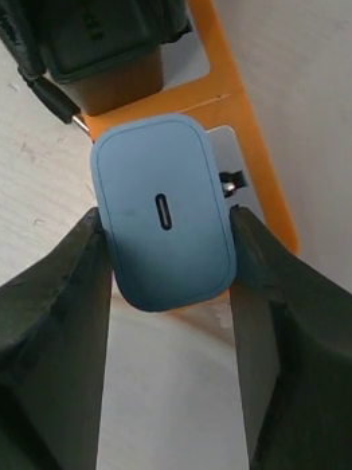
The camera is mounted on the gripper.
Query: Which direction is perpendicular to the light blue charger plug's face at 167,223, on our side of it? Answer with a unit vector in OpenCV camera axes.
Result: (0.03, 0.14, -0.99)
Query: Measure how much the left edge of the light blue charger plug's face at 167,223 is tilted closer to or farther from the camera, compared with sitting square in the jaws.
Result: 2 degrees closer to the camera
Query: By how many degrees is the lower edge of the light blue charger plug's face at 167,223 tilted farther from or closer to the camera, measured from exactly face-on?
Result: 7 degrees farther from the camera
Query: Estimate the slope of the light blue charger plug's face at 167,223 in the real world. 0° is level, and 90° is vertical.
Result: 7 degrees
